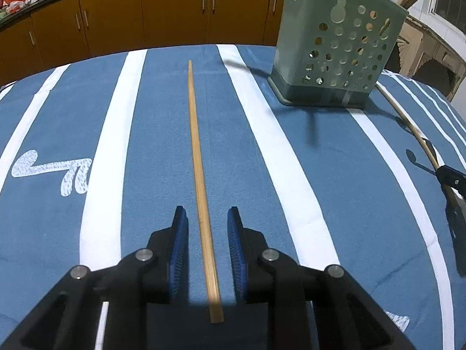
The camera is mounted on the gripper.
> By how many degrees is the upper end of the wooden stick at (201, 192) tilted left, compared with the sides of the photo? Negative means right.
6
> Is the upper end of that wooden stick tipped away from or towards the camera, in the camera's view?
away
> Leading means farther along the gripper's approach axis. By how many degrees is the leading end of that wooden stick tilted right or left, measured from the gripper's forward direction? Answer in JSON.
{"direction": "left", "degrees": 7}
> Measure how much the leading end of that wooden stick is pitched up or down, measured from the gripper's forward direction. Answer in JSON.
{"direction": "up", "degrees": 36}
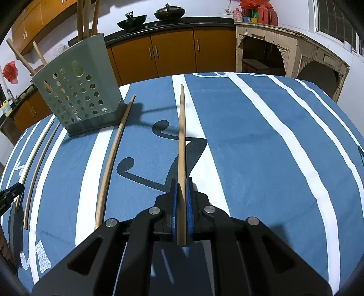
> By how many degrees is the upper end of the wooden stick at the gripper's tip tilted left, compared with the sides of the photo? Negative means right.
0
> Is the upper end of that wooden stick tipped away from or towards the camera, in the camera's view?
away
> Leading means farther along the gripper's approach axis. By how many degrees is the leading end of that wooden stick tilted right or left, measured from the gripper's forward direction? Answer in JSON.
{"direction": "none", "degrees": 0}
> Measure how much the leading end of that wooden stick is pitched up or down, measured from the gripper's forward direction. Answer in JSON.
{"direction": "up", "degrees": 34}
